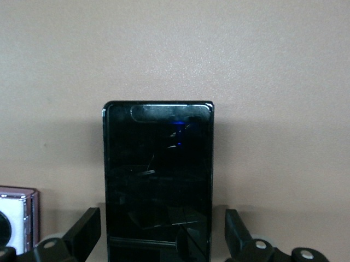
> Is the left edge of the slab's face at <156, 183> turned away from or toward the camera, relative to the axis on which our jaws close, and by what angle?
1 degree away
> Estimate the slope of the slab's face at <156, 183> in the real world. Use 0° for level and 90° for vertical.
2 degrees
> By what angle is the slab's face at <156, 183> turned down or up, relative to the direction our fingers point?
1 degree down
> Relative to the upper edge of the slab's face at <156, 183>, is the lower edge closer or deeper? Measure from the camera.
deeper
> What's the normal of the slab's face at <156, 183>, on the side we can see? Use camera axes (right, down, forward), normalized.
(-0.03, 0.09, -1.00)
